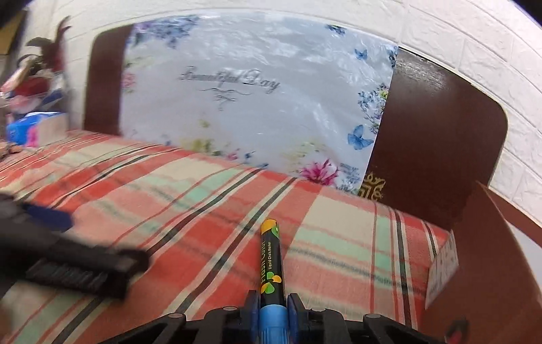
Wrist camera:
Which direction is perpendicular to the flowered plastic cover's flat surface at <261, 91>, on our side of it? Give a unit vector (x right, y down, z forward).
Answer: x=-0.29, y=0.24, z=-0.93
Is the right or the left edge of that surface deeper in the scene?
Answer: Left.
